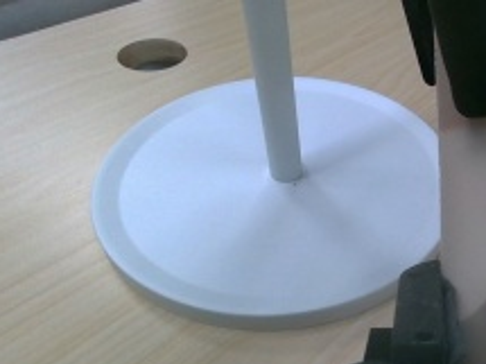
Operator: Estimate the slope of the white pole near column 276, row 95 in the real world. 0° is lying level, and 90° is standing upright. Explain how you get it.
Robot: Ends: upper column 263, row 0; lower column 288, row 180
Axis, lower to upper (right, down, forward): [-0.15, -0.73, -0.67]
Up: [-0.16, -0.74, -0.65]
Result: 89°
